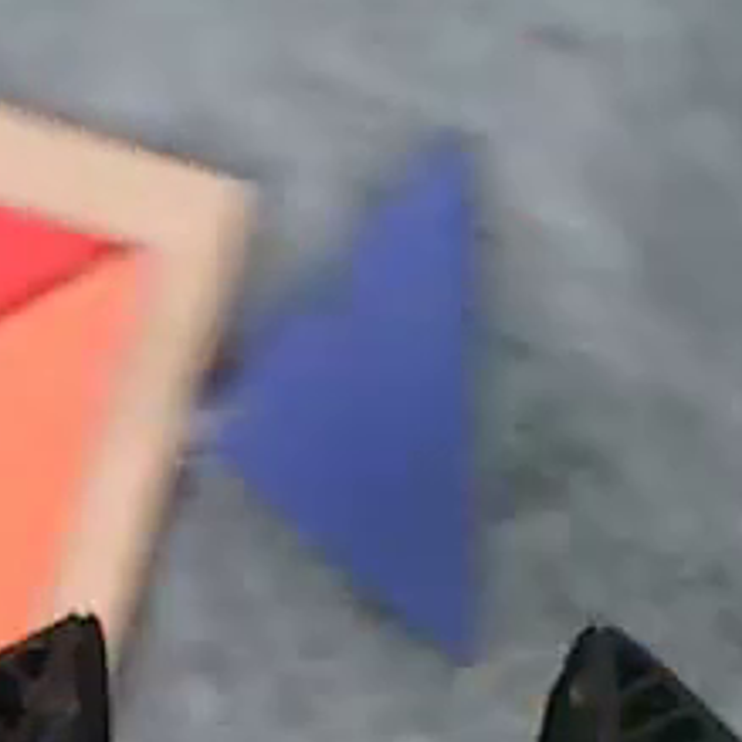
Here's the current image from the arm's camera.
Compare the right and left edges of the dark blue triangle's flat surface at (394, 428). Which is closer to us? left
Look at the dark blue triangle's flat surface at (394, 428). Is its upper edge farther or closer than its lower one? closer
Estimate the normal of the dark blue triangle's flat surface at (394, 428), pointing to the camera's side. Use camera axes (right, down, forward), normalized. [0.34, 0.11, -0.94]
